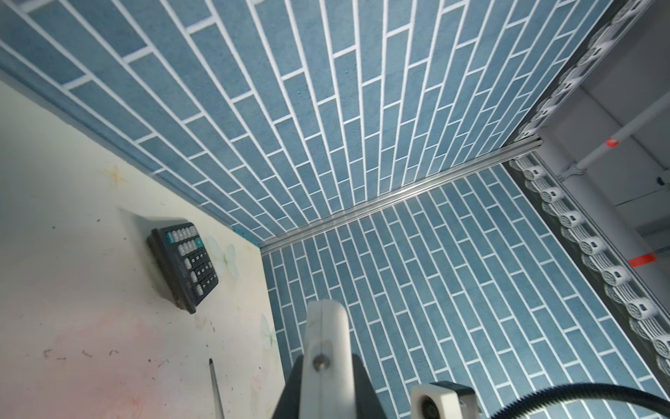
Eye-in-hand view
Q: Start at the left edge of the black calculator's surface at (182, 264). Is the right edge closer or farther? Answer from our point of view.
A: farther
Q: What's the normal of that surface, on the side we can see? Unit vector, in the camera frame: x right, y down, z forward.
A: (0.93, -0.36, 0.11)
